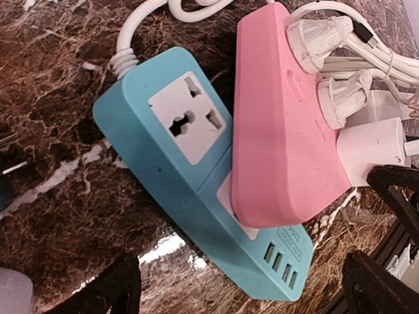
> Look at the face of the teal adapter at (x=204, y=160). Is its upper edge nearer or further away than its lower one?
further away
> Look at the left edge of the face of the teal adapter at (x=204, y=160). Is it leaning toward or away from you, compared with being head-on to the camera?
toward
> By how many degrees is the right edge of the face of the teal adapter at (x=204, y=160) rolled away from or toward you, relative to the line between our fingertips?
away by 49 deg
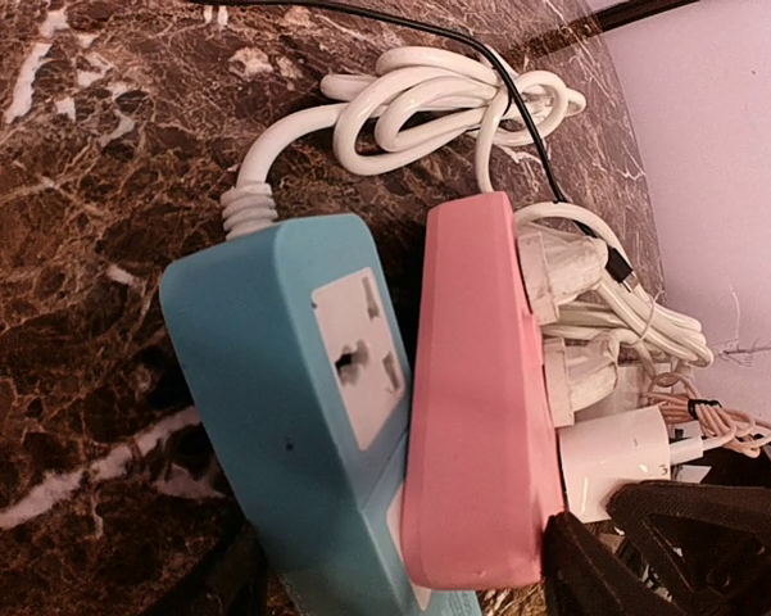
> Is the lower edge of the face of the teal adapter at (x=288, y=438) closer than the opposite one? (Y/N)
N
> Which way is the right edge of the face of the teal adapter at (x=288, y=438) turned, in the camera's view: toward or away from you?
toward
